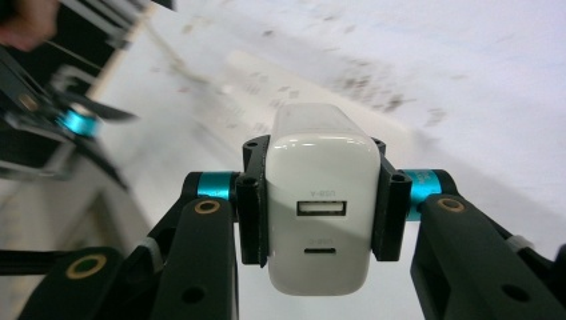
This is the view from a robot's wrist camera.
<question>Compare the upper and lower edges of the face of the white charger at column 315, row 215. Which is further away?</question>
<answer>lower</answer>
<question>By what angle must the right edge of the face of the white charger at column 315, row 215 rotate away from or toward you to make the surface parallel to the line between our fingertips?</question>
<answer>0 degrees</answer>
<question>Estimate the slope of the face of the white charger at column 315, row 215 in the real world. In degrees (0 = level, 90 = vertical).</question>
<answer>48 degrees</answer>
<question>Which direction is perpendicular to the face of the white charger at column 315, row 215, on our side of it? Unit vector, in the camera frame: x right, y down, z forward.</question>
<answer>x=0.00, y=0.31, z=-0.95</answer>
